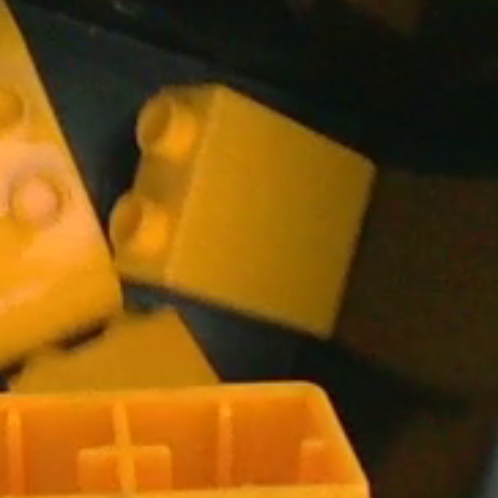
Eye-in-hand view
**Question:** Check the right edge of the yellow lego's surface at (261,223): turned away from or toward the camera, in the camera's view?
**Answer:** away

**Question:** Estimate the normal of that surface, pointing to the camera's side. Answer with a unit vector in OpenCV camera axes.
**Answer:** (0.63, 0.11, -0.77)

